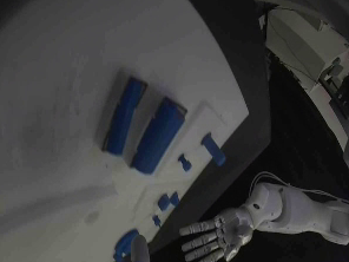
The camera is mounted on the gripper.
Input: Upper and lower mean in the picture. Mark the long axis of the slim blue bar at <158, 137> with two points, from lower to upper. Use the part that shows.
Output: <140, 171> and <177, 103>
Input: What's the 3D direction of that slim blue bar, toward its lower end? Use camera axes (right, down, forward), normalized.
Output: (-0.57, 0.79, 0.20)
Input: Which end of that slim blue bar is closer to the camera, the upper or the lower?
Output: the upper end
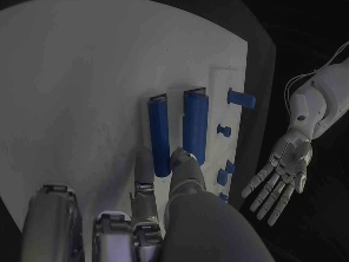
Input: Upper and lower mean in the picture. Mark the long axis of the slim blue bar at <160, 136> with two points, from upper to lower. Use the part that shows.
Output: <156, 95> and <163, 176>
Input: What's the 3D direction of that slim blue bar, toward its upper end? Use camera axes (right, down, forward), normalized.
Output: (-0.05, -0.92, -0.38)
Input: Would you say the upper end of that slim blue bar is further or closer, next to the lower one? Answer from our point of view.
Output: closer
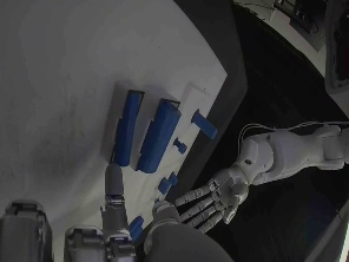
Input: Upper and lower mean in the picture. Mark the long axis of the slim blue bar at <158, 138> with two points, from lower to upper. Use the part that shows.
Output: <143, 172> and <174, 102>
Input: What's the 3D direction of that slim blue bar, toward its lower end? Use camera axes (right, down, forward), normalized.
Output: (-0.49, 0.84, 0.24)
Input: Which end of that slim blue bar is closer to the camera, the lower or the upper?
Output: the upper end
